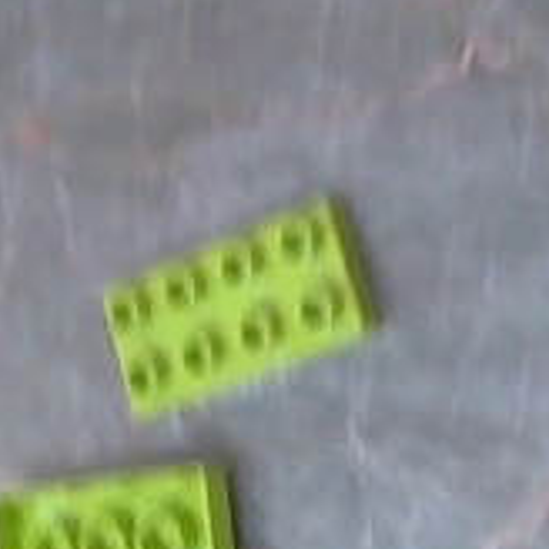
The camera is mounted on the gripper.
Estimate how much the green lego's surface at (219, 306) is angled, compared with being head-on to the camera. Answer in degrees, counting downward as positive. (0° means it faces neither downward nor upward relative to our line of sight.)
-4

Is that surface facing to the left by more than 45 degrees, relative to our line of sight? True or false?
false

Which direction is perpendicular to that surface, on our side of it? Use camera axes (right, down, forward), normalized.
(-0.48, -0.08, -0.87)

